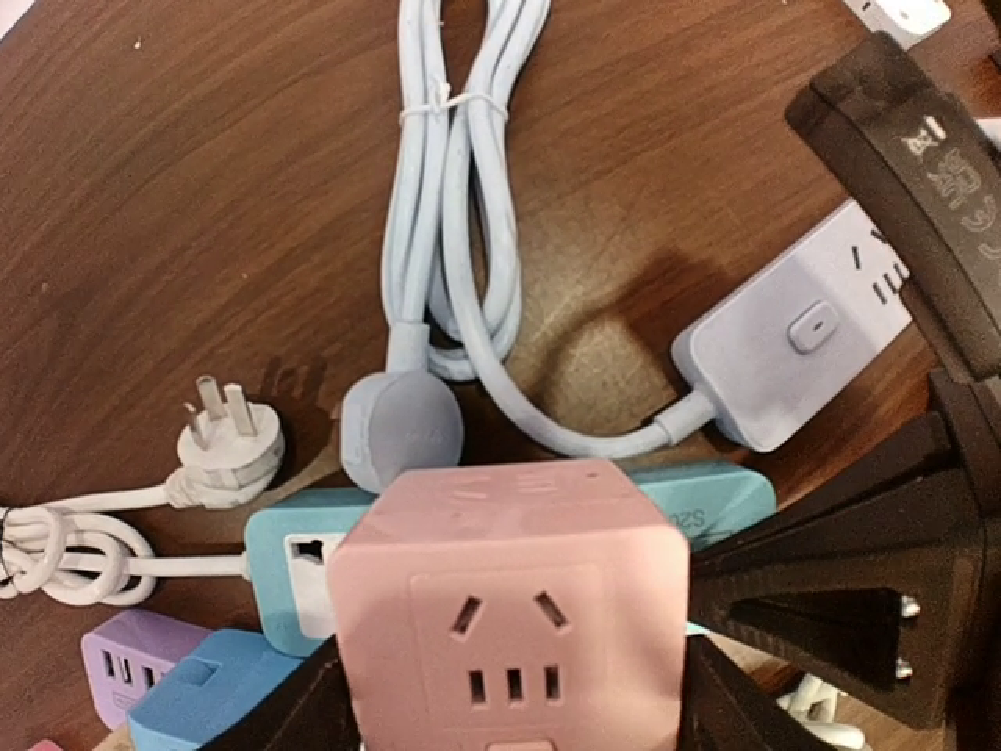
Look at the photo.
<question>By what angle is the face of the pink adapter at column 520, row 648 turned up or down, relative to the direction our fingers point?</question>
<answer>up by 22 degrees</answer>
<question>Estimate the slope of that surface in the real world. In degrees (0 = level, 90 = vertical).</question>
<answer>2 degrees</answer>
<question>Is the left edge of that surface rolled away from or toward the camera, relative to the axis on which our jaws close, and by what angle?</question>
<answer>toward the camera by 1 degree</answer>
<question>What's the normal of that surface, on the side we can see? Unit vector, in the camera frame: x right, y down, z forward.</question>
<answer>x=-0.02, y=0.00, z=-1.00</answer>
